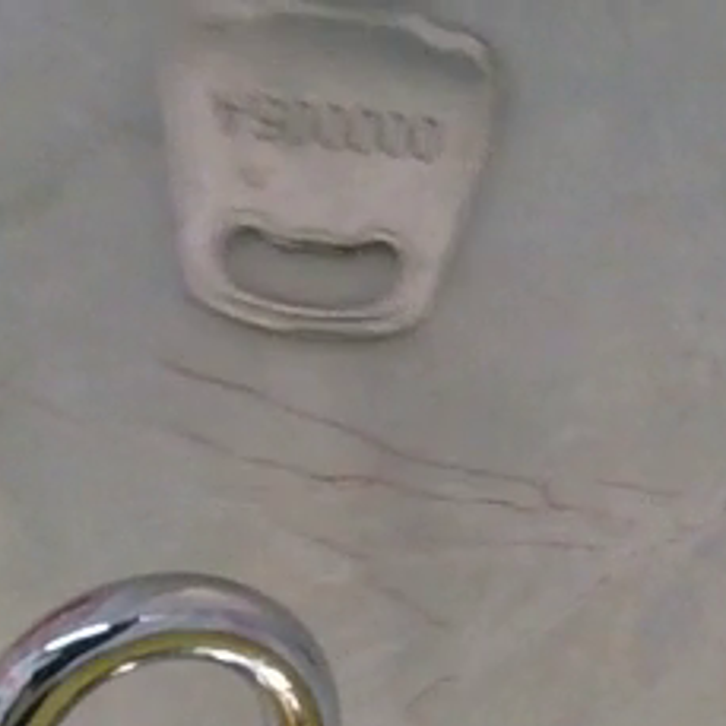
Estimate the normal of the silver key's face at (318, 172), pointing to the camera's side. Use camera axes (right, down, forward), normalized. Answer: (0.00, -0.11, -0.99)
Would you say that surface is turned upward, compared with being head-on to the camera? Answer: yes
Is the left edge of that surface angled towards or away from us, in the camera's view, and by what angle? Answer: 2 degrees away from us
